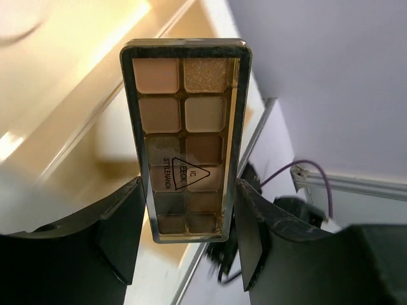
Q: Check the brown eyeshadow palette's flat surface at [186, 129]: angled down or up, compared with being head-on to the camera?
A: down
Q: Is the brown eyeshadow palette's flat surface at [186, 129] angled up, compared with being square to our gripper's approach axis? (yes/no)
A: yes
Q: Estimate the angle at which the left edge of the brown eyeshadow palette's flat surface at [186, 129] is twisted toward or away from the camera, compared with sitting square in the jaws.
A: 1° toward
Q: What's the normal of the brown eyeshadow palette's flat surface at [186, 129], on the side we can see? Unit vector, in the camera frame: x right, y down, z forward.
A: (0.02, 0.57, -0.82)
